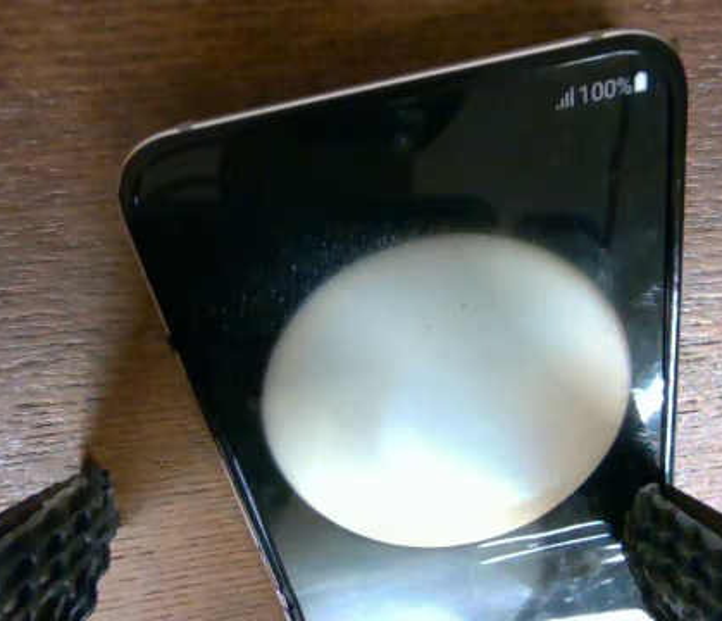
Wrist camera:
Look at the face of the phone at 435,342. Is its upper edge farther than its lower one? No
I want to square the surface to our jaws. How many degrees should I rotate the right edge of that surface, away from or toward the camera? Turn it toward the camera by 3°
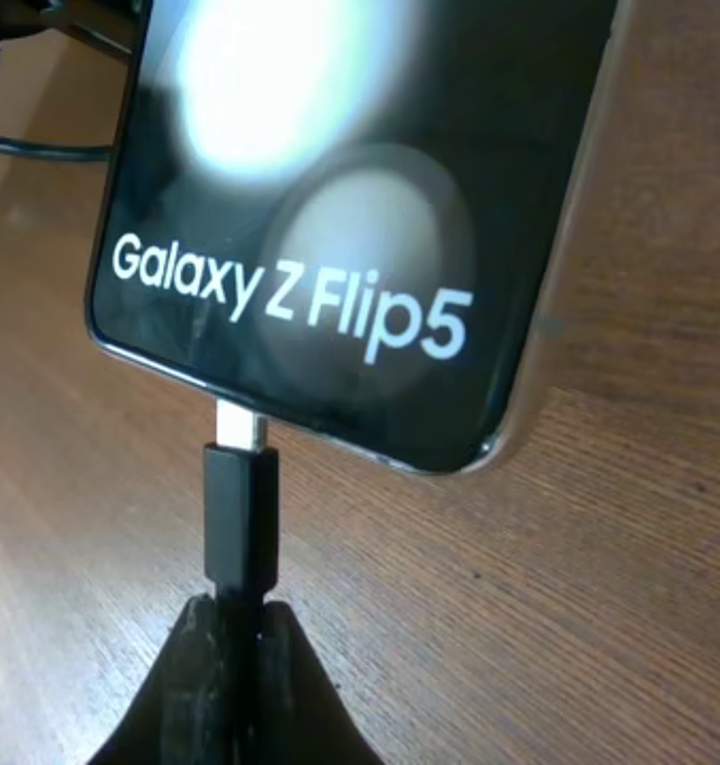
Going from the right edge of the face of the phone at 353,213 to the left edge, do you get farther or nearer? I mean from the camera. Farther
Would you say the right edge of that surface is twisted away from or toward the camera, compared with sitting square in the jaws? Toward the camera
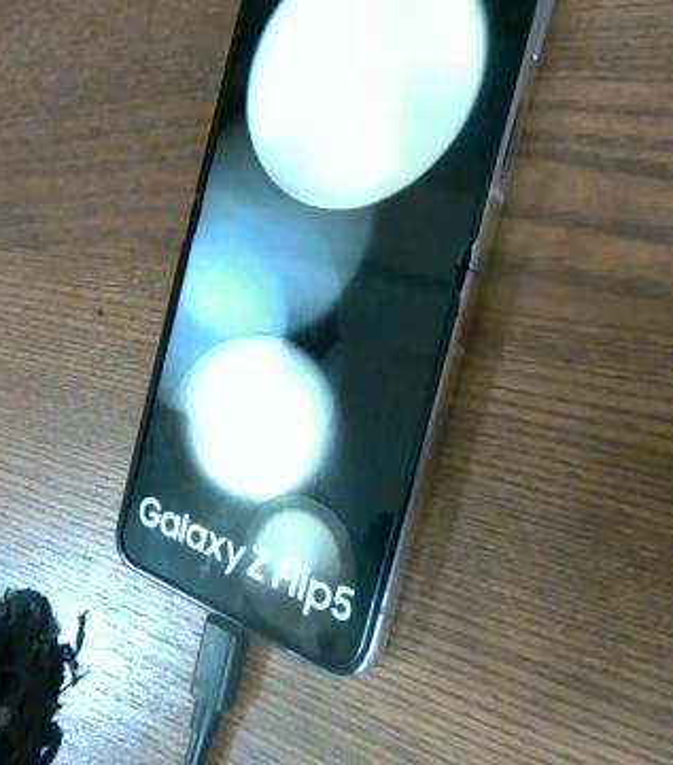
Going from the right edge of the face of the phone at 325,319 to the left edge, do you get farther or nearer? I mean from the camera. Farther
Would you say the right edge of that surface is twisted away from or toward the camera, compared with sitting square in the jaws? Toward the camera
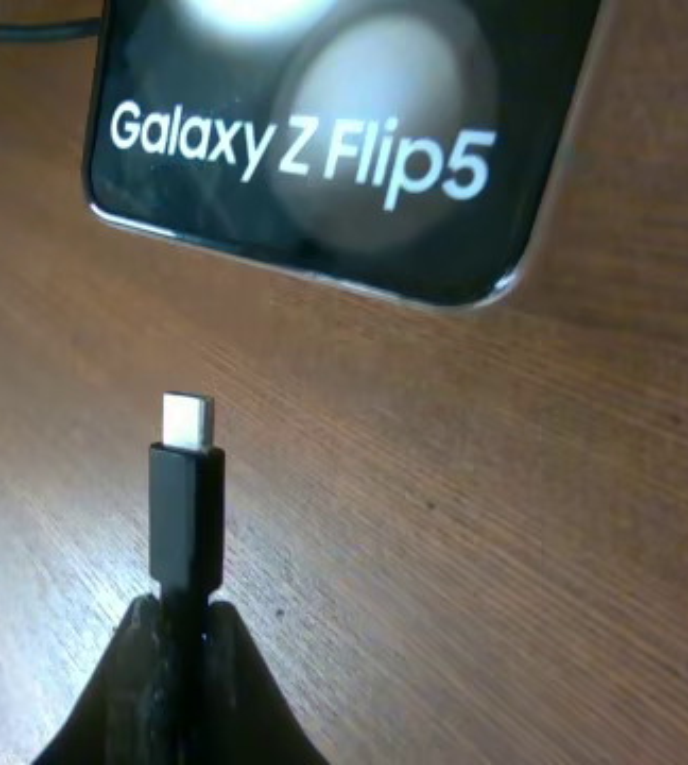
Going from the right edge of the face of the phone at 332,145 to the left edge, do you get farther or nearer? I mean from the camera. Farther
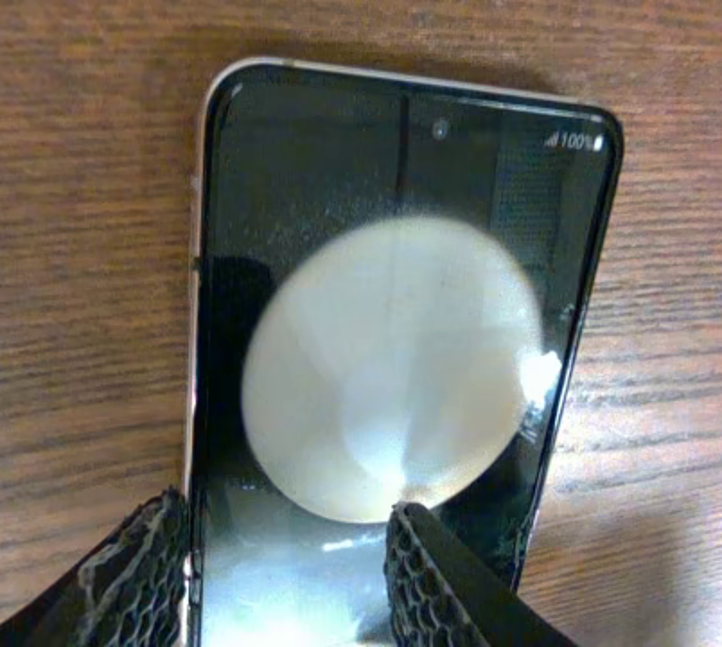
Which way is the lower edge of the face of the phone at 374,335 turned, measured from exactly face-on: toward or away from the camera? Away from the camera
